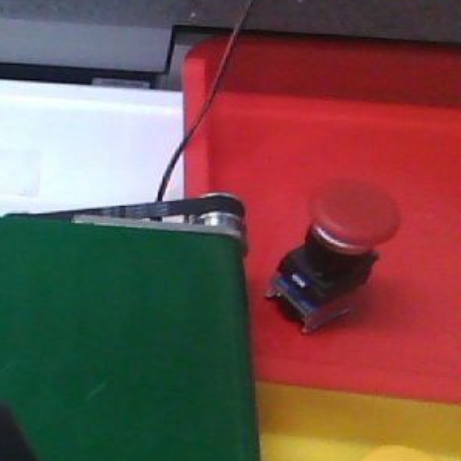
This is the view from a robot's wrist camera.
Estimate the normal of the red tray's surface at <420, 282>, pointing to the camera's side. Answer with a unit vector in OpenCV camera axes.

x=0.19, y=-0.64, z=-0.74

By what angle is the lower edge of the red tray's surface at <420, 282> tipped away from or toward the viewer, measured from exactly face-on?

toward the viewer by 39 degrees

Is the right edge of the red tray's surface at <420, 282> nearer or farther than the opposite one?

farther

